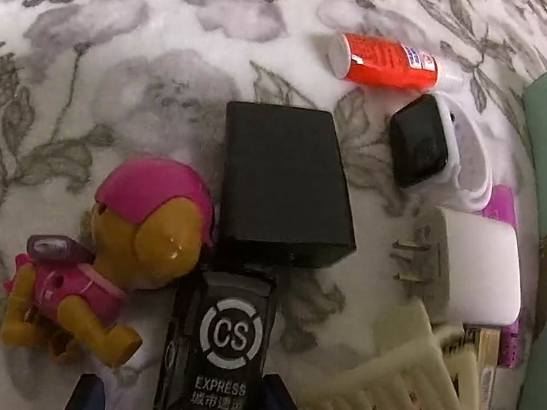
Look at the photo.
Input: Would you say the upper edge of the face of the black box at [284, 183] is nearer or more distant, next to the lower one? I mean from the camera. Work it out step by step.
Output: Normal (right, down, forward): x=0.22, y=-0.40, z=-0.89
Result: more distant
